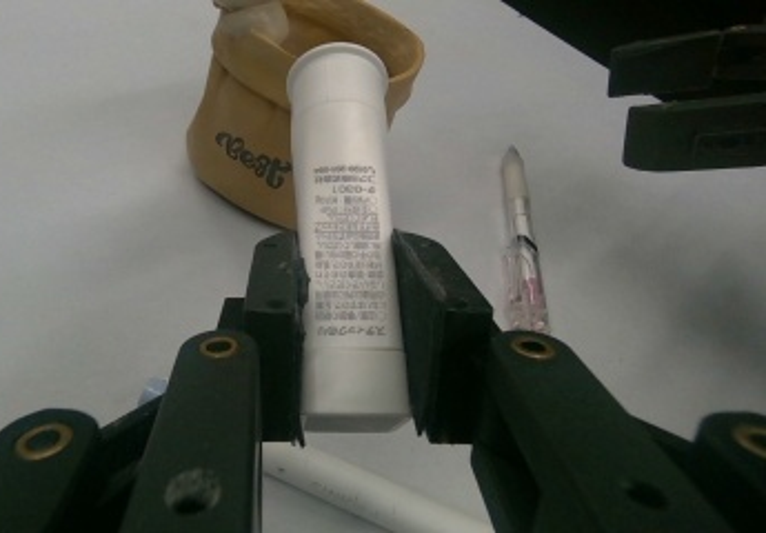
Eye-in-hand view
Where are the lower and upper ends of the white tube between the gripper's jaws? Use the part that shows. column 360, row 430 and column 332, row 43
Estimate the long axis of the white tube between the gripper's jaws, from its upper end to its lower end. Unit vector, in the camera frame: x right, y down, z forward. (0.09, 0.96, -0.28)
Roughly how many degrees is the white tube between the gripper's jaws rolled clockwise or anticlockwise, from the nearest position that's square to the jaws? 2° anticlockwise
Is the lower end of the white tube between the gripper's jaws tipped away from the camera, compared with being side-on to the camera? No
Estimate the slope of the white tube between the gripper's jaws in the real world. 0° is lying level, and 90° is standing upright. 22°
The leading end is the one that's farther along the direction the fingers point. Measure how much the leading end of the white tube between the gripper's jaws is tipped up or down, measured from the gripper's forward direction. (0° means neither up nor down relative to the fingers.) 56° up
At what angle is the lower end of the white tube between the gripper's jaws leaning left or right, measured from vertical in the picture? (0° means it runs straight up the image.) 4° right
